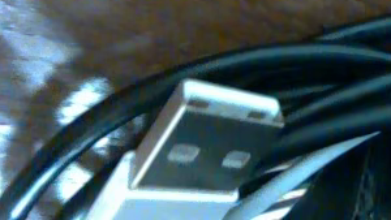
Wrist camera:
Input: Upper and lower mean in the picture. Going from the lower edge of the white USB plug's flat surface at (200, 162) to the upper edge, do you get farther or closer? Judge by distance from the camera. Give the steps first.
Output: Normal (right, down, forward): [0.02, 0.73, -0.69]
Result: Closer.
